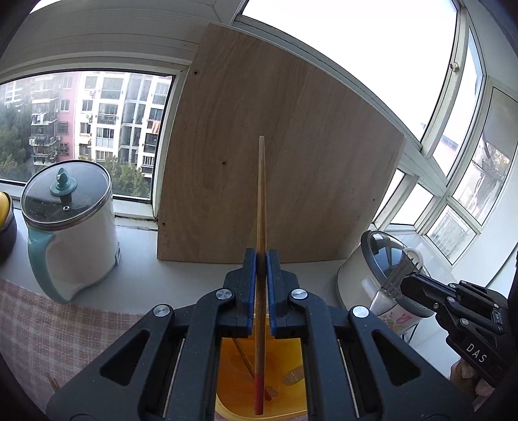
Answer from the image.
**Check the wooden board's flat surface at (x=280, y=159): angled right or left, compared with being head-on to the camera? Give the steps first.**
Normal (right, down, forward): [0.34, 0.49, -0.80]
Result: right

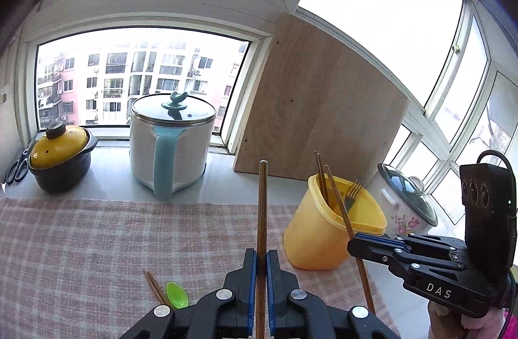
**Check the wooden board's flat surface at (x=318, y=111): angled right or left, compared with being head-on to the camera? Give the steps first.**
Normal (right, down, forward): [0.30, 0.46, -0.83]
Result: right

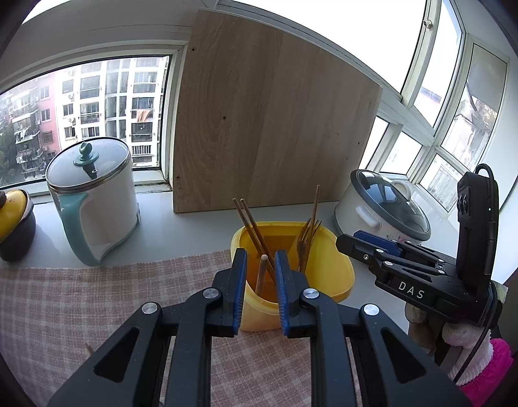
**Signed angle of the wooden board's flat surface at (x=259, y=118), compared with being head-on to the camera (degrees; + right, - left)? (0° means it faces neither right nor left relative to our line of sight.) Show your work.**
Normal (right, down, forward): [0.42, 0.53, -0.74]
Result: 25

